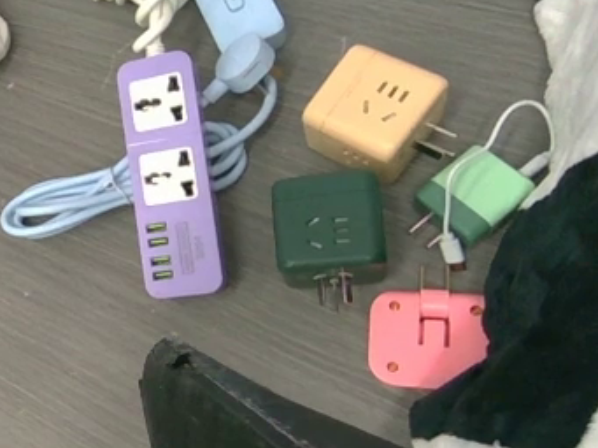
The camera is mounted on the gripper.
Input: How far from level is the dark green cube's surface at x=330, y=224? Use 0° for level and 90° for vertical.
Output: 0 degrees
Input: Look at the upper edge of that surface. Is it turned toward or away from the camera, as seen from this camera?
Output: away from the camera
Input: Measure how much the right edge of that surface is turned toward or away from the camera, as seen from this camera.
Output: toward the camera by 3 degrees
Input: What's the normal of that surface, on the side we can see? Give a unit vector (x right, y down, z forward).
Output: x=-0.08, y=-0.27, z=-0.96
